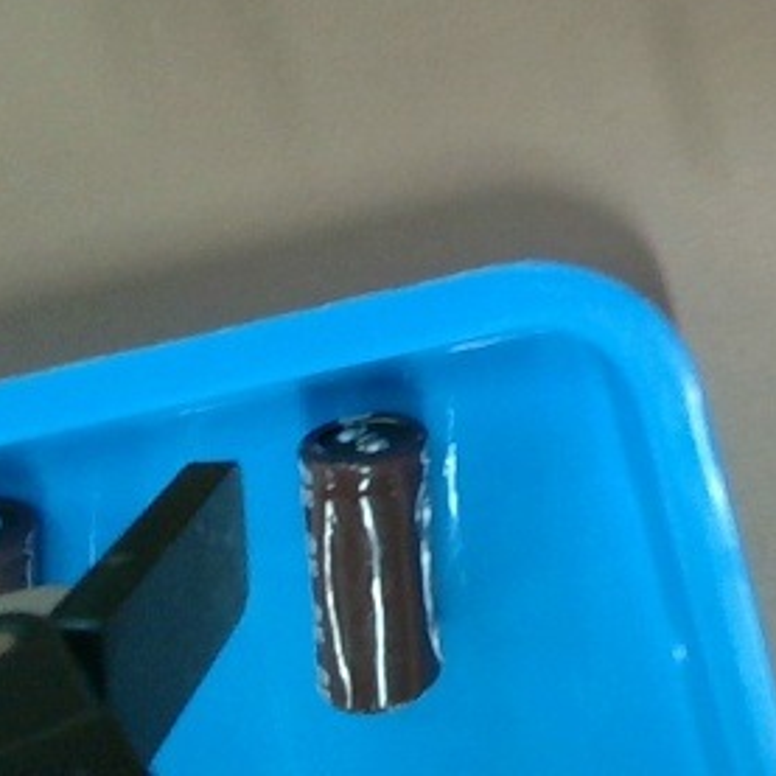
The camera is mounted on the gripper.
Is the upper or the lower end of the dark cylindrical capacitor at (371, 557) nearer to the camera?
upper

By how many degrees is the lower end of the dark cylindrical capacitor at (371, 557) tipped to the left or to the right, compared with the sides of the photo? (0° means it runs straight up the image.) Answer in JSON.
{"direction": "right", "degrees": 3}

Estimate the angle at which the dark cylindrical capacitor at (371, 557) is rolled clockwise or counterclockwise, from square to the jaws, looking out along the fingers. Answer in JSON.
{"direction": "CCW", "degrees": 1}

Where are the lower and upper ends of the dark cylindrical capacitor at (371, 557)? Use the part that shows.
(380, 710) and (363, 416)

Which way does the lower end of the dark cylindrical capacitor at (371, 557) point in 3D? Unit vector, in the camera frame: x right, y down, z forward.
x=0.07, y=0.95, z=0.30

